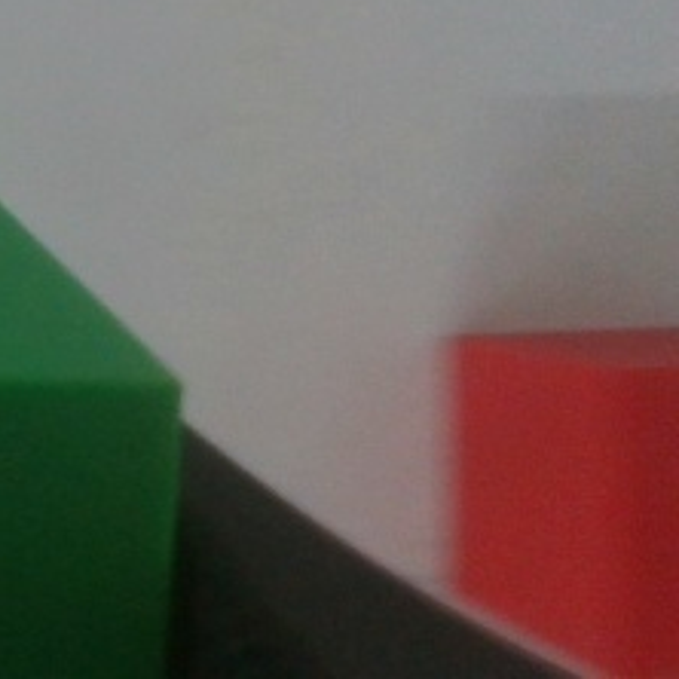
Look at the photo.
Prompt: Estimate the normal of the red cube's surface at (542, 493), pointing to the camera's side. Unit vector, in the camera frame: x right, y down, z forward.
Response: [-0.92, 0.00, -0.38]

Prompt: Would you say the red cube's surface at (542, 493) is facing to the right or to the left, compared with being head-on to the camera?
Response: left

